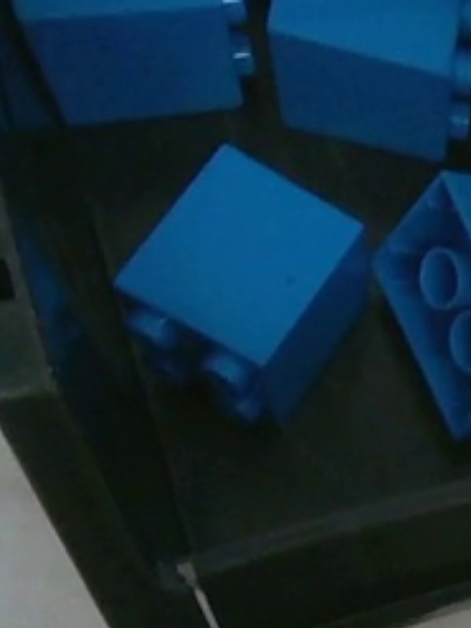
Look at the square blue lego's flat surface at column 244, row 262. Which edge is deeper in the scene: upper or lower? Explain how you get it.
Normal (right, down, forward): (-0.11, -0.46, -0.88)
Result: The upper edge
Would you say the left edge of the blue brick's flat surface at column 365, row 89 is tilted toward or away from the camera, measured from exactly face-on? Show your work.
Normal (right, down, forward): (-0.20, 0.87, -0.46)
Result: Away from the camera
